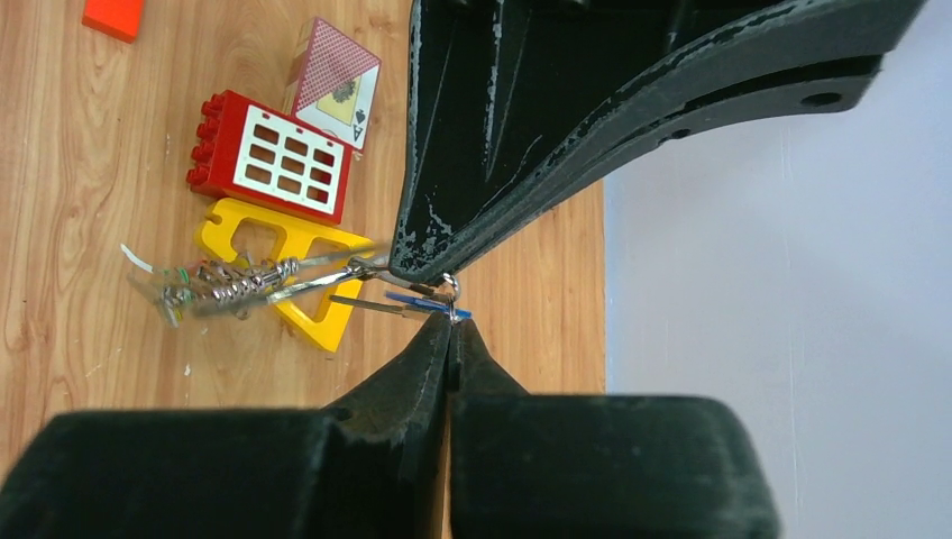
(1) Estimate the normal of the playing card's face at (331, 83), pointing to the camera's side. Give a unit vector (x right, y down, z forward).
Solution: [0.75, -0.05, -0.67]
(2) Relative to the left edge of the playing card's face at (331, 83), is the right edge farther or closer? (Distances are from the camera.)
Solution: farther
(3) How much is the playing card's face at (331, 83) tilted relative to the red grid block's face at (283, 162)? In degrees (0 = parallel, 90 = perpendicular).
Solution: 1°
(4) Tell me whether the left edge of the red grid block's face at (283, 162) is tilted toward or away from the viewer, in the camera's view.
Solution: toward
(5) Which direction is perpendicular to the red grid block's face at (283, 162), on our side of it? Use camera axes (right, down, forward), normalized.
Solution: [0.74, -0.04, -0.68]
